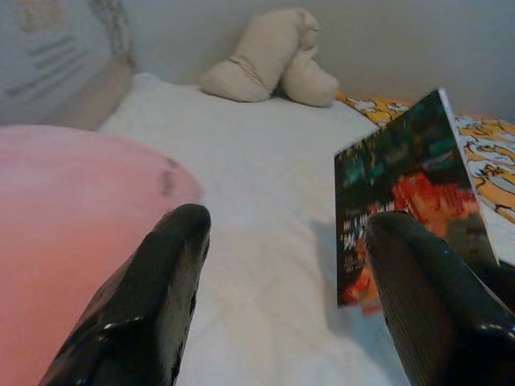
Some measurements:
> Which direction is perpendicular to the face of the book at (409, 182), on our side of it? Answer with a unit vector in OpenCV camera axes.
[-0.81, -0.40, -0.42]
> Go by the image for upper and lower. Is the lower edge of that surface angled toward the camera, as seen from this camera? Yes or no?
yes
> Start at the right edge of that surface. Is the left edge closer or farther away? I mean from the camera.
farther away
